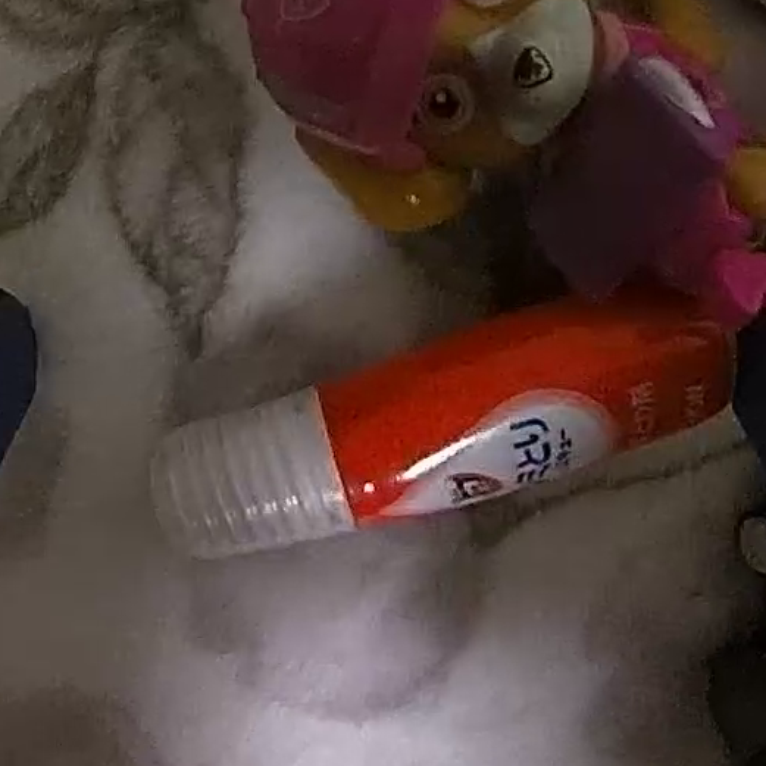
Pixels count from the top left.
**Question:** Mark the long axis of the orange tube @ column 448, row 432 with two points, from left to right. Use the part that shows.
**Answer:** column 159, row 508 and column 729, row 329

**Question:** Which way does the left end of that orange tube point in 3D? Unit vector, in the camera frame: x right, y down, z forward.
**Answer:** [-0.95, 0.30, 0.09]

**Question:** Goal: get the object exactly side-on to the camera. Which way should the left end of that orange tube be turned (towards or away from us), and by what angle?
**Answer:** turn it towards us by 2 degrees

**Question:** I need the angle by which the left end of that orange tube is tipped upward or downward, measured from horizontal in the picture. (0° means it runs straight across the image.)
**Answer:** downward by 17 degrees

